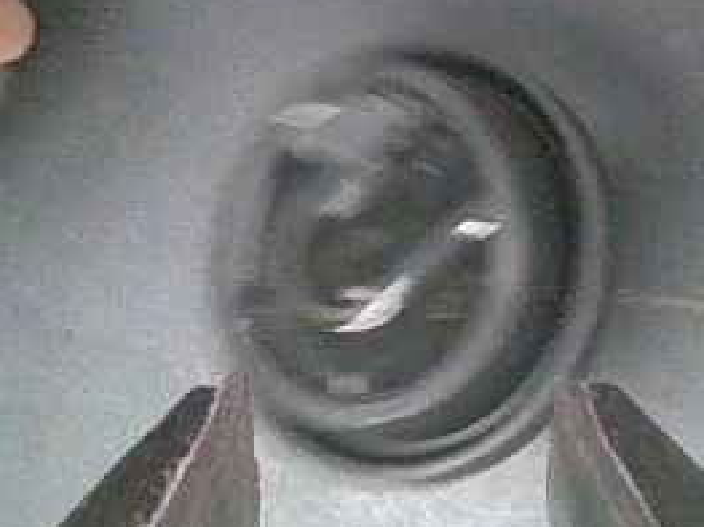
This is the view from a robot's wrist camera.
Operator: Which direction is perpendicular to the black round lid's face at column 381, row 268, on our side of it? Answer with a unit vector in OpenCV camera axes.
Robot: x=-0.39, y=-0.04, z=-0.92
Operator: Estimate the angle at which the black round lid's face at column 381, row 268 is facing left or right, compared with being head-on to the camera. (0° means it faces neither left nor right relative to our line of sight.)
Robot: 21° left
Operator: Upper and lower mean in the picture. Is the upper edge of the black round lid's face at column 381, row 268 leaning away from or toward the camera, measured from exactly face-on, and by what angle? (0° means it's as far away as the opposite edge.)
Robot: 2° away
